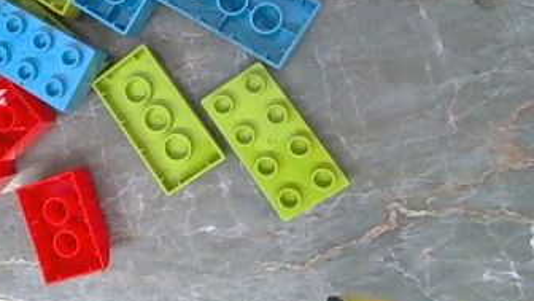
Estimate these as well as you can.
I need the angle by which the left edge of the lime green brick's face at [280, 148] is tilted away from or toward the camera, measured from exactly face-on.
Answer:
Away by 2 degrees.
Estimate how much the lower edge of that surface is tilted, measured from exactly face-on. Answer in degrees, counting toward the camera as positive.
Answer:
-3
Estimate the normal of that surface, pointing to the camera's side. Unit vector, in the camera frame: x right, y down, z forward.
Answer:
(-0.06, 0.05, -1.00)
